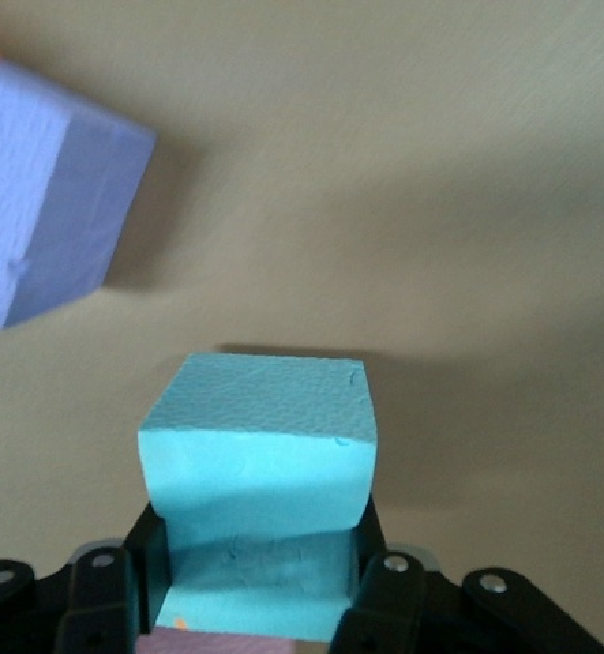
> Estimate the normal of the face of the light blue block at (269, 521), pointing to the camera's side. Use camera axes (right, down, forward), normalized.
[-0.04, 0.29, -0.96]
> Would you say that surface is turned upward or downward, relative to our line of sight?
Down.
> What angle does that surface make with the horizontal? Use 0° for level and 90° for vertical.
4°.
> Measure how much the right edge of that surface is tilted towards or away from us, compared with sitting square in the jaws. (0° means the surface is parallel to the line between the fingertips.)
Towards by 3°.
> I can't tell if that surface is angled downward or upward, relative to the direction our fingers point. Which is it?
Down.
